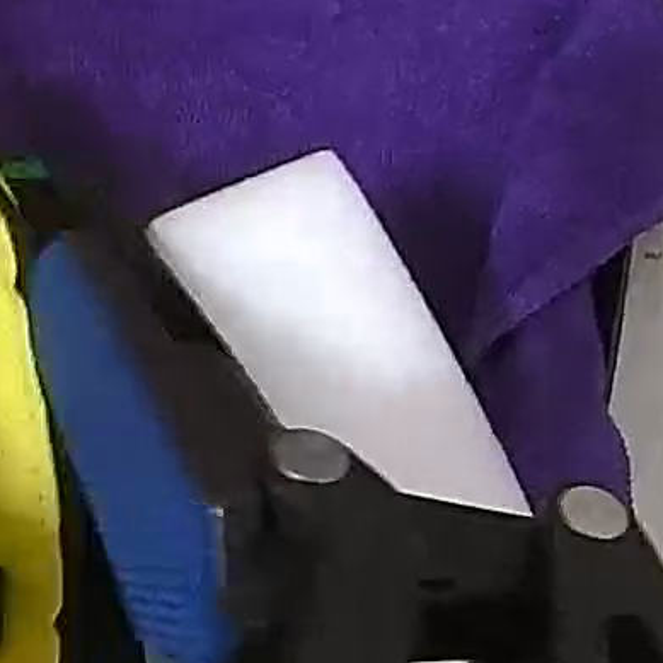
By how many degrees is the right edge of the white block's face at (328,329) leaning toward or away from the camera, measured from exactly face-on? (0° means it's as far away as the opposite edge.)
5 degrees away from the camera
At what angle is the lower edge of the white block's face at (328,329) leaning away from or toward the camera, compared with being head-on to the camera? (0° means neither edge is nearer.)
13 degrees toward the camera
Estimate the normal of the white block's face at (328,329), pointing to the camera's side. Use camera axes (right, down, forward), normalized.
(0.09, -0.22, -0.97)
